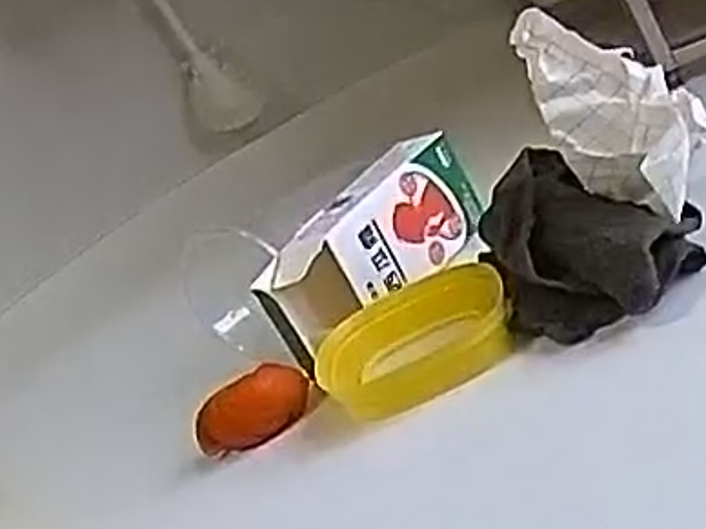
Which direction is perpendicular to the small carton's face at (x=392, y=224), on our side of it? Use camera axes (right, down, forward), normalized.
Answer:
x=0.74, y=-0.16, z=-0.65
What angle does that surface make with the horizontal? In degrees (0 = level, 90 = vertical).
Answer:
87 degrees
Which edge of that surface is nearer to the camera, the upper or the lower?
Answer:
the lower edge
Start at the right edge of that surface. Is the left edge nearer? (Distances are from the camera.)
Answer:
yes
